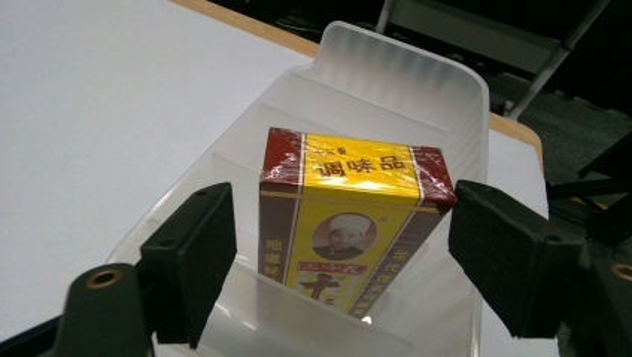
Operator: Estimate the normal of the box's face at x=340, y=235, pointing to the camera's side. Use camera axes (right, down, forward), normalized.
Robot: (0.00, 0.75, -0.66)
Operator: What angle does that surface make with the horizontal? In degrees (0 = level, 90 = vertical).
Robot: 89°.
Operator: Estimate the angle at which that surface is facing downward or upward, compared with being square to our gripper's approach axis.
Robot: 31° downward.
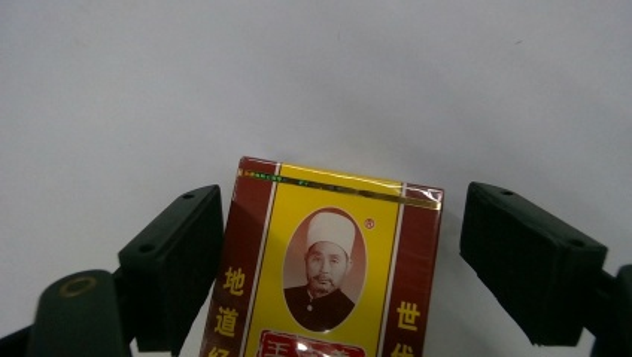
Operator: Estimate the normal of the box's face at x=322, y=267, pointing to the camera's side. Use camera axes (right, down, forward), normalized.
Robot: (-0.08, -0.14, -0.99)
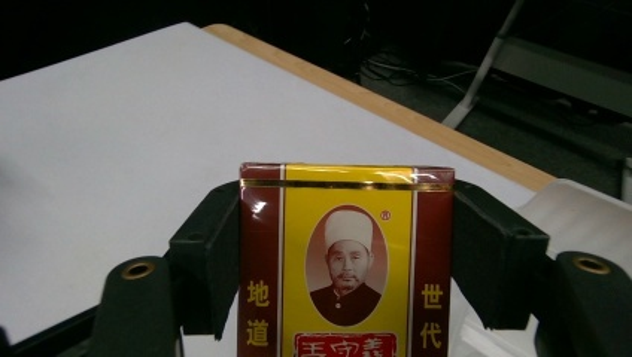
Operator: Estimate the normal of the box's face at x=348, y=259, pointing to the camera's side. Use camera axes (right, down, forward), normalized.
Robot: (0.02, 0.02, -1.00)
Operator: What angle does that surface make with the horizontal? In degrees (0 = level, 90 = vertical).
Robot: 43°.
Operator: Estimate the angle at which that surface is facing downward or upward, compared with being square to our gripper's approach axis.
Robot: 17° upward.
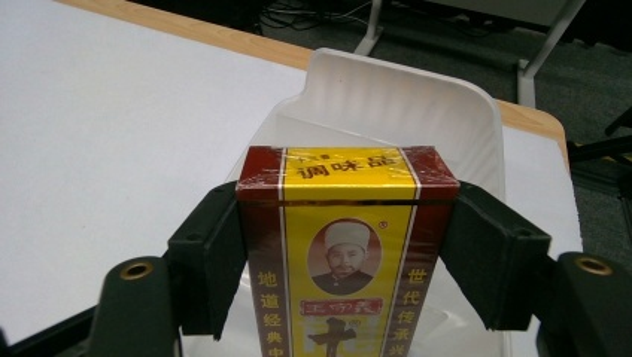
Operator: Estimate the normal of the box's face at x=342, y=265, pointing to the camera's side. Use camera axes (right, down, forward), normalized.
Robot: (0.01, 0.49, -0.87)
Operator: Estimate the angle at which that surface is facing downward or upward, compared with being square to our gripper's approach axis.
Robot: 11° downward.
